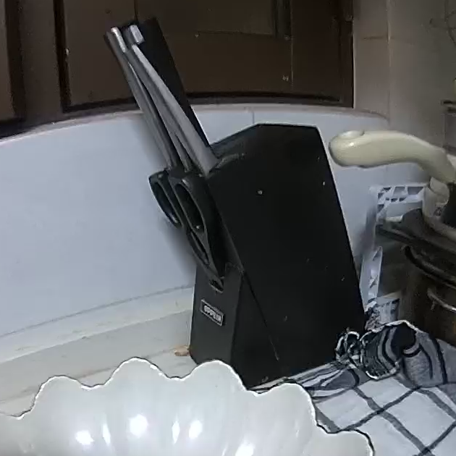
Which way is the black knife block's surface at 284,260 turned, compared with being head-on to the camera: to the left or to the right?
Right

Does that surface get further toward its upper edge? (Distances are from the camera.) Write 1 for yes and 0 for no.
0

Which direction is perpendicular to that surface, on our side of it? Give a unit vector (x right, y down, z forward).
x=0.44, y=0.20, z=-0.87

